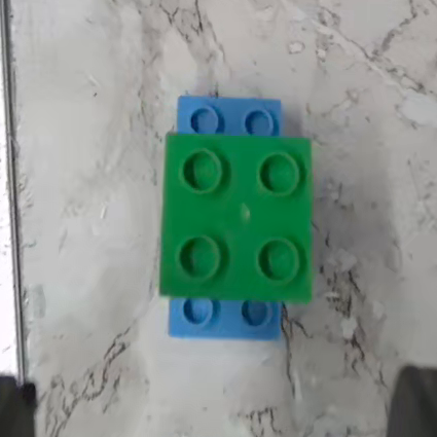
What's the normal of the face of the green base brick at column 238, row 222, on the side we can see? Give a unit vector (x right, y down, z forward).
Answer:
x=0.06, y=0.03, z=-1.00
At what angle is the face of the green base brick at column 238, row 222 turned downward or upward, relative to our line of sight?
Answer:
2 degrees down
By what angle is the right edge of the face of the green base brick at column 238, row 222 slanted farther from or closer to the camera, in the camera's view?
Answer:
5 degrees farther
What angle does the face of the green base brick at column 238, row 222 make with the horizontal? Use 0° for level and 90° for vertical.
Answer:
2 degrees
